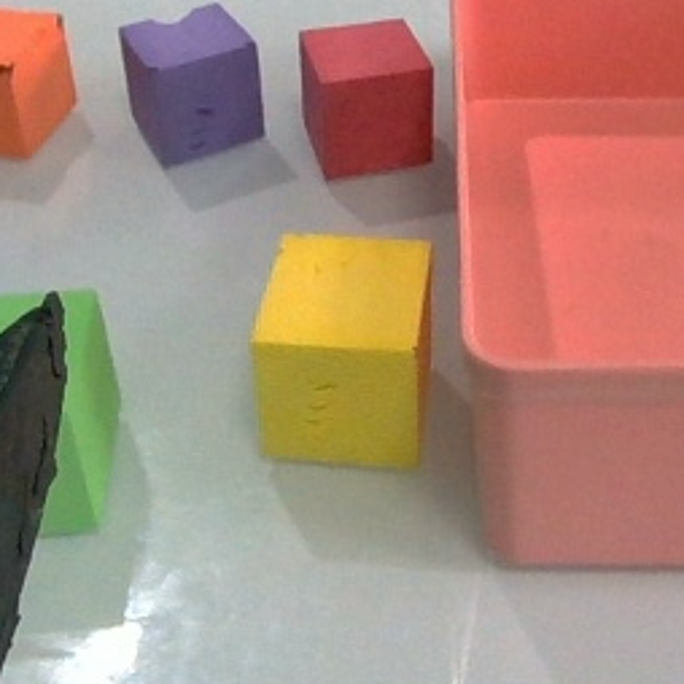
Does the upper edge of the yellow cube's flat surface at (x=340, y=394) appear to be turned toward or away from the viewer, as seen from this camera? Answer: toward
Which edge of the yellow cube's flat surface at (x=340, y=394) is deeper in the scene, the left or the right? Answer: left
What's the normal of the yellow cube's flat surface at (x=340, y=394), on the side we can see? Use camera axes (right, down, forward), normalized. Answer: (-0.17, 0.69, -0.71)
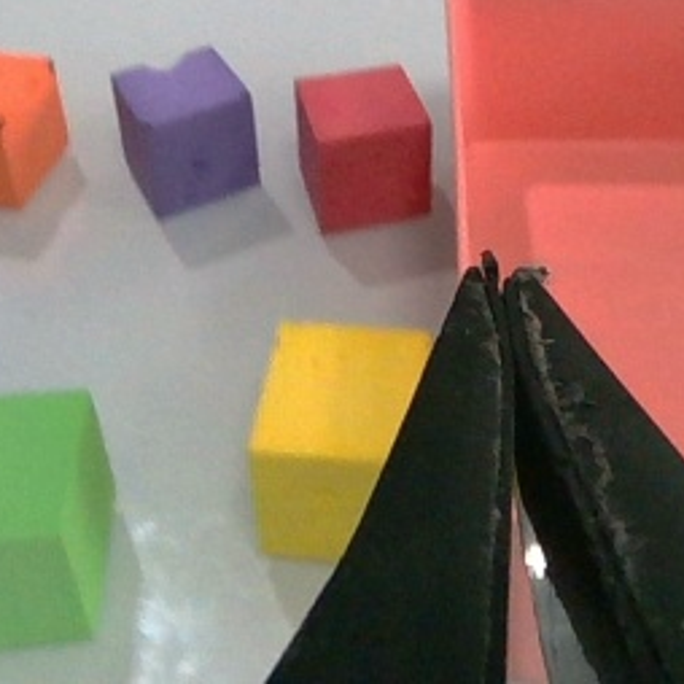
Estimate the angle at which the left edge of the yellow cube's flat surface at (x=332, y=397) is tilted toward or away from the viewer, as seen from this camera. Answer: away by 4°
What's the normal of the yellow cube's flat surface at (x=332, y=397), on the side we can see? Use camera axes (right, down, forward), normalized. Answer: (-0.05, -0.68, -0.73)
